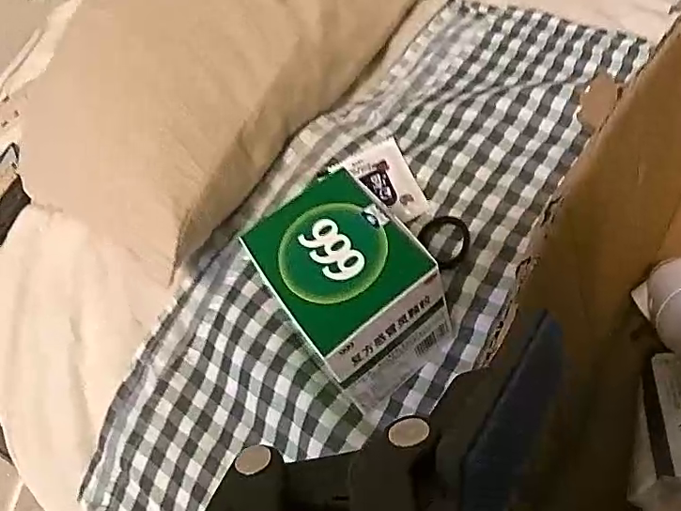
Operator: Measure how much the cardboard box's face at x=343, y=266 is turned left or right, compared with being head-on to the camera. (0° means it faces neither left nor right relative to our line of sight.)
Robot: left by 15°
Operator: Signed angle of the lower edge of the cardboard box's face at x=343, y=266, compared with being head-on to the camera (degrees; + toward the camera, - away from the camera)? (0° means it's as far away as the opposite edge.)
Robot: 34
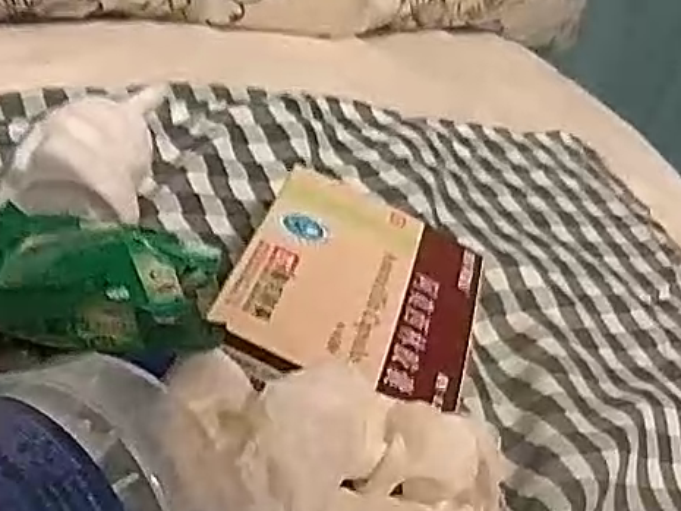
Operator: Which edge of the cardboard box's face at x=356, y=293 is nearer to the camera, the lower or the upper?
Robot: the lower edge
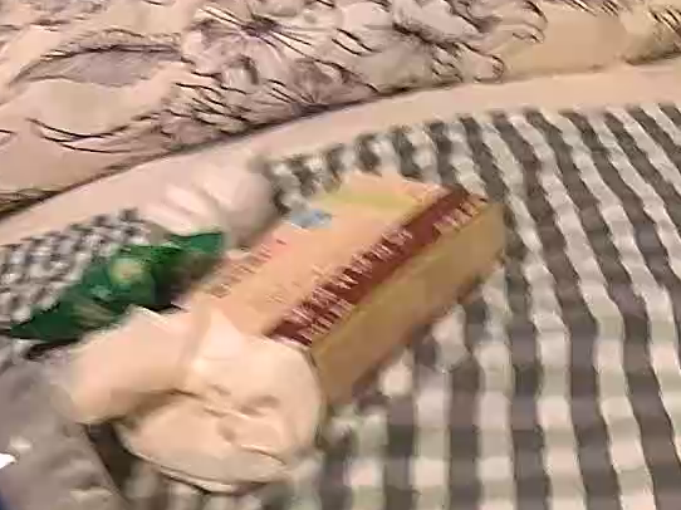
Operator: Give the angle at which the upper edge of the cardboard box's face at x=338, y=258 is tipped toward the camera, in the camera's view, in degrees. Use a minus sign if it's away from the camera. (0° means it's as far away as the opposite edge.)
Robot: -58
